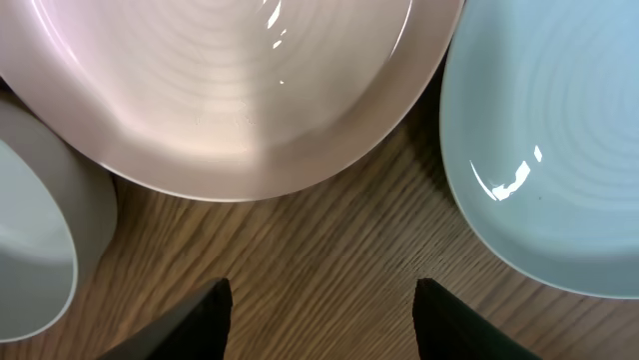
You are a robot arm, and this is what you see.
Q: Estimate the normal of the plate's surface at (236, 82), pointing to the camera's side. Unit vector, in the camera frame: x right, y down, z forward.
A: x=-0.05, y=0.37, z=-0.93
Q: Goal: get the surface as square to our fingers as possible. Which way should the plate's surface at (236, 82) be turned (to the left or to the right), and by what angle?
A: Turn it 3 degrees right
